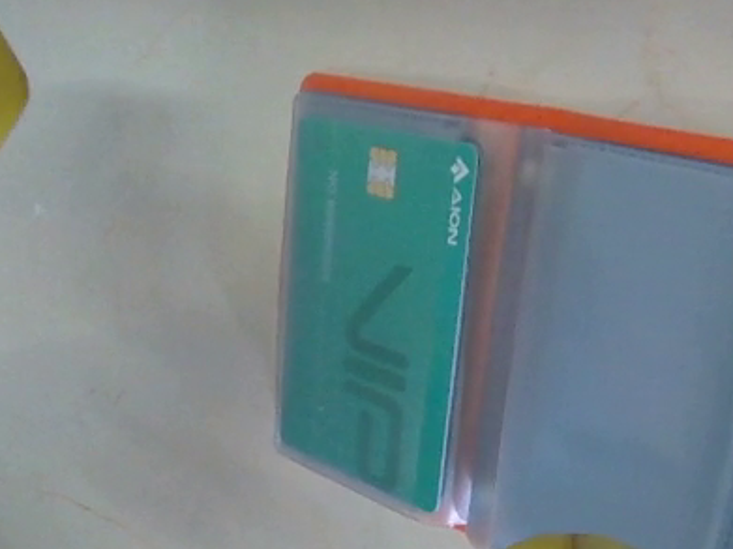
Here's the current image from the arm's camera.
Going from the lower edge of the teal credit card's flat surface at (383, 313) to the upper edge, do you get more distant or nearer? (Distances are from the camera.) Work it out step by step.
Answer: Normal (right, down, forward): (-0.70, 0.12, -0.70)
Result: Nearer
